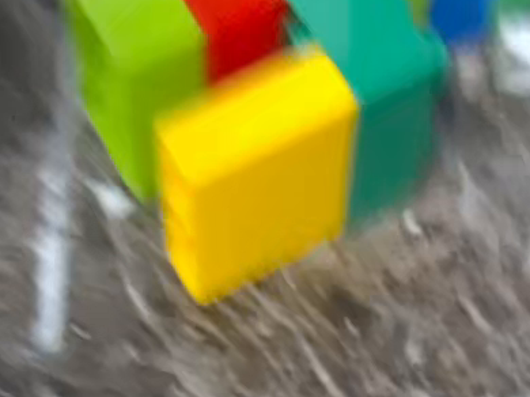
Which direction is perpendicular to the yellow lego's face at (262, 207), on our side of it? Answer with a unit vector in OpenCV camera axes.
x=0.47, y=0.62, z=-0.63

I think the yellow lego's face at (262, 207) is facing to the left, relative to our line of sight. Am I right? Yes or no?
no

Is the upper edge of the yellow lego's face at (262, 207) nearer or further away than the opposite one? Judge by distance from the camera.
nearer

